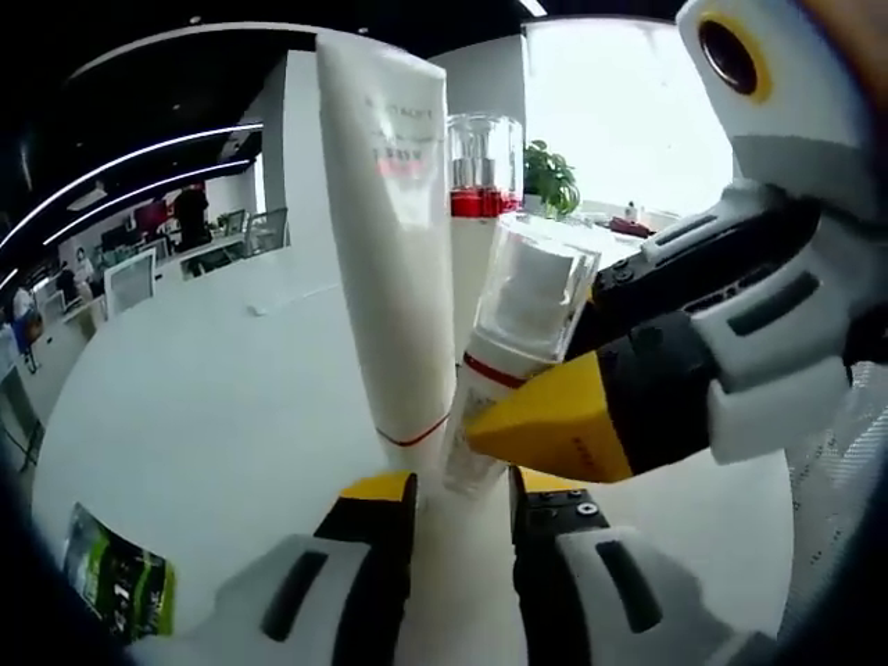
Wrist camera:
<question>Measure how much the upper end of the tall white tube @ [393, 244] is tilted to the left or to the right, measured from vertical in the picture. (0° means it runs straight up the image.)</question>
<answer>Left by 5°.</answer>
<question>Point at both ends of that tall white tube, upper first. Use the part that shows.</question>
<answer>[385, 24] and [423, 469]</answer>
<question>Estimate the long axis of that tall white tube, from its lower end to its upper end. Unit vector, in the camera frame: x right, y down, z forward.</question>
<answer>[-0.06, -0.92, -0.38]</answer>
